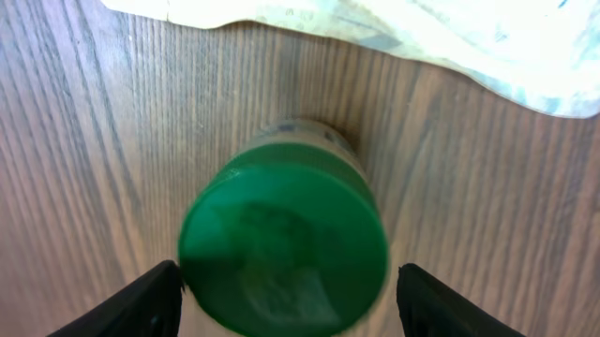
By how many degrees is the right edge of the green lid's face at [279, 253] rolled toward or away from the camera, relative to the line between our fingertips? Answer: 0°.
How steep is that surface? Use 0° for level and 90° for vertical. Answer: 6°.
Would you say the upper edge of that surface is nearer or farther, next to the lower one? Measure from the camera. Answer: Nearer.
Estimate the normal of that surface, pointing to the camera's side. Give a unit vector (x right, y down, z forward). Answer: (0.01, 0.24, -0.97)
